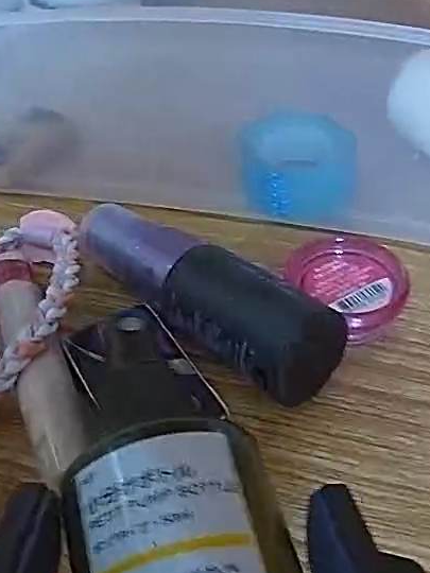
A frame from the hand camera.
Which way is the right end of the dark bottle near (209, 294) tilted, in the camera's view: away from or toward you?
toward me
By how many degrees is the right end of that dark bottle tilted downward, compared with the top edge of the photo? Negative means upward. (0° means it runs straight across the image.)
33
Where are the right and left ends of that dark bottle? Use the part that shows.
(332, 374) and (86, 216)
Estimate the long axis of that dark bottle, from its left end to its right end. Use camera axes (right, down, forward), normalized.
x=0.67, y=0.42, z=-0.62
